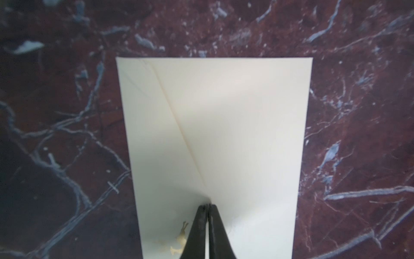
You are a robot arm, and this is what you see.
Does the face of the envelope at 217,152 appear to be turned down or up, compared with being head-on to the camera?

Down

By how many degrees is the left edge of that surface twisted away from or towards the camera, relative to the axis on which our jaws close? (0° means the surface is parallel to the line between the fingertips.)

Towards by 6°

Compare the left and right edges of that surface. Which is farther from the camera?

Right

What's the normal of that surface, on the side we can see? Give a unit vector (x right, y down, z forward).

[0.11, 0.20, -0.97]

